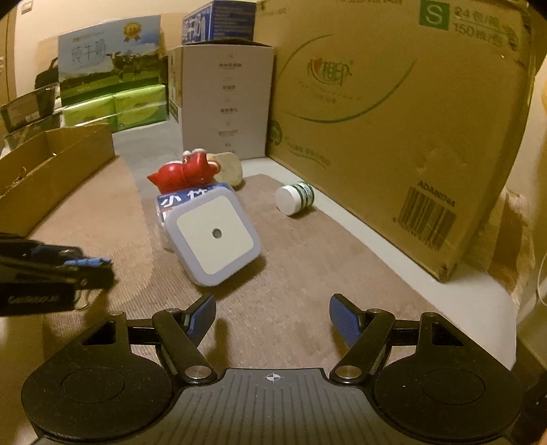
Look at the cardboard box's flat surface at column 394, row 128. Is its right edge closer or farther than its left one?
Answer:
Closer.
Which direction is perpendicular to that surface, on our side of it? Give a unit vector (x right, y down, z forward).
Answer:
(-0.83, 0.28, -0.49)
